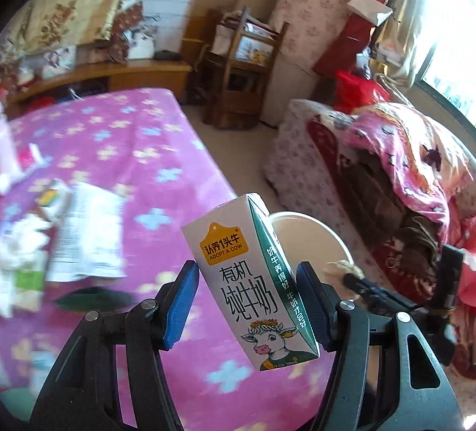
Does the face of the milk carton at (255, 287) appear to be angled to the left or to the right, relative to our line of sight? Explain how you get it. Normal (right, down, forward): [-0.22, -0.01, -0.98]
Result: To the left
